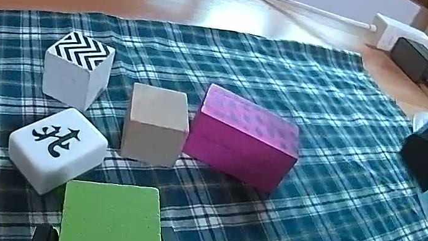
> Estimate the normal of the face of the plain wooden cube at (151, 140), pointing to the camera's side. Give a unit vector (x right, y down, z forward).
x=0.10, y=0.68, z=-0.73
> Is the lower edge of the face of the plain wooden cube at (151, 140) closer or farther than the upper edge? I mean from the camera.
Farther
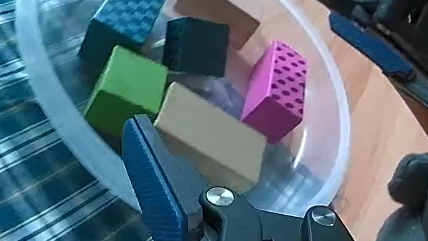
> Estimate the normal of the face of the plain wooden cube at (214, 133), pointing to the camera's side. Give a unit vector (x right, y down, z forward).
x=0.53, y=-0.49, z=-0.70
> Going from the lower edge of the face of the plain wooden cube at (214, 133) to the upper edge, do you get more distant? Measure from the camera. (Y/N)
Y
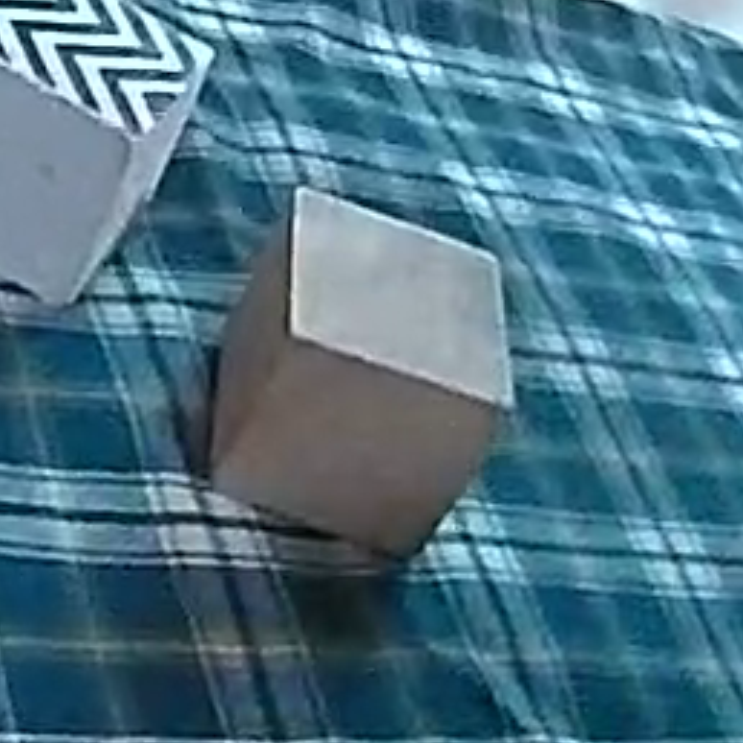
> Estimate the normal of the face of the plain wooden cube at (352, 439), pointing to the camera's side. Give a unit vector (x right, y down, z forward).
x=0.00, y=0.62, z=-0.78
